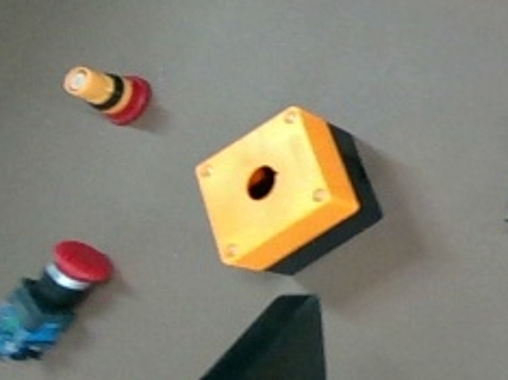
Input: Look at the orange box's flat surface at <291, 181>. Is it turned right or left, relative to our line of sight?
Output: left
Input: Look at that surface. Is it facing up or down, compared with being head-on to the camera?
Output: up
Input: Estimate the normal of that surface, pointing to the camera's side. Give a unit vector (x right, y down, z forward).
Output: [-0.61, -0.22, -0.76]
